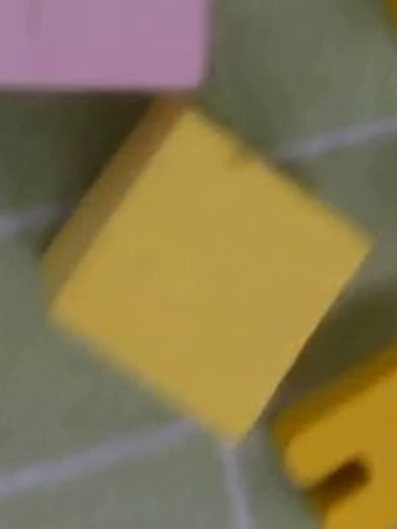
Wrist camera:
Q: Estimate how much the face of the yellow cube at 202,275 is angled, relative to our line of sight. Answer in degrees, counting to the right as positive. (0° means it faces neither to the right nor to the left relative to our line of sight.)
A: 8
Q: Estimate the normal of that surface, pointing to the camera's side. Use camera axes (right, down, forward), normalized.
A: (0.13, 0.12, -0.98)
